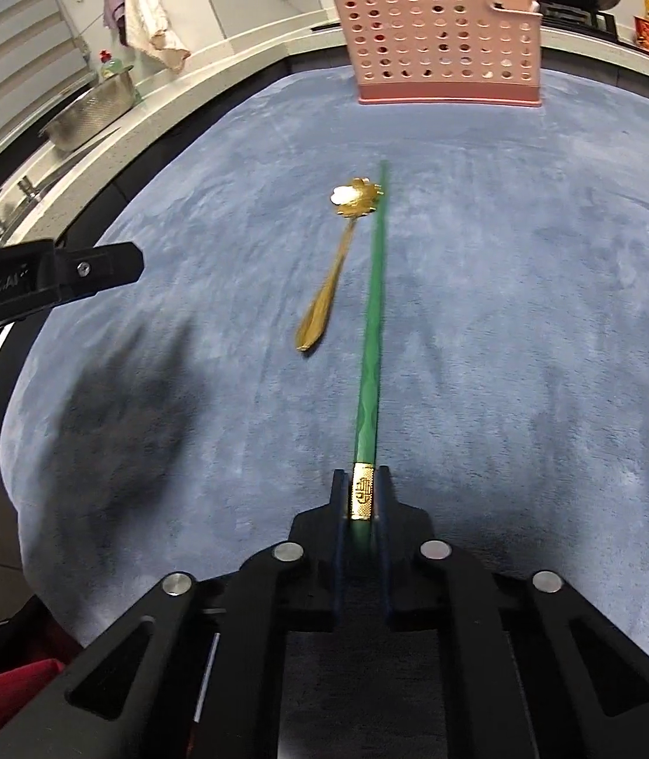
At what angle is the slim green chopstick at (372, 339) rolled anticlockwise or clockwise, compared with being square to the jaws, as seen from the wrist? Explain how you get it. Ends: upper (384, 161); lower (360, 519)
Axis, lower to upper (right, down, forward): (0.12, -0.88, 0.45)
Fingers: (0.10, -0.22, 0.97)
Result: clockwise by 5 degrees
